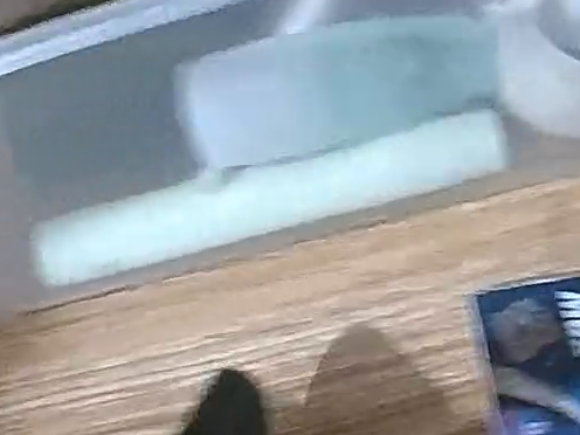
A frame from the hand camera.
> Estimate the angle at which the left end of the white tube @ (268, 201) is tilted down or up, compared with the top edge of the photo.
down by 14°
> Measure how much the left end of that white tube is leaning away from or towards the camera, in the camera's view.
away by 3°
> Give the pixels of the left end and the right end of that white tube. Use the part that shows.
(32, 261) and (508, 144)
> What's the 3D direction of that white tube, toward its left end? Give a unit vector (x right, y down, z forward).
x=-0.97, y=0.24, z=0.02
